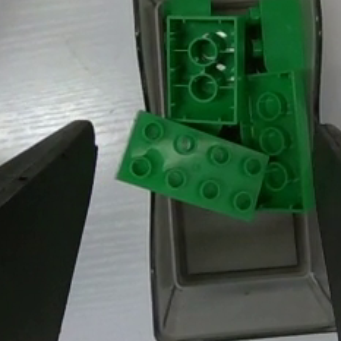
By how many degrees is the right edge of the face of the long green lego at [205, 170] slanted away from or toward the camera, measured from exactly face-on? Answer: 14° away from the camera
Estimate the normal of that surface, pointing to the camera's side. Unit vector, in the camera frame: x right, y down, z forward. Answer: [0.18, 0.03, -0.98]
